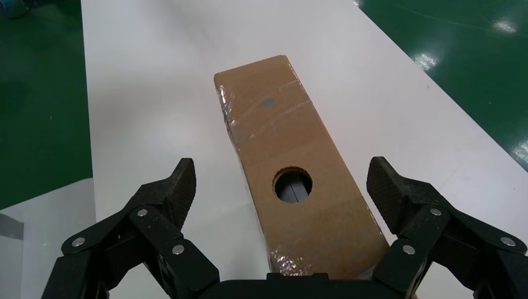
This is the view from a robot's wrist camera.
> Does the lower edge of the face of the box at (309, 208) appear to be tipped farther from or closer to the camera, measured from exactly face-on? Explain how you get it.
Normal (right, down, forward): (-0.08, -0.44, -0.89)
Result: Closer.
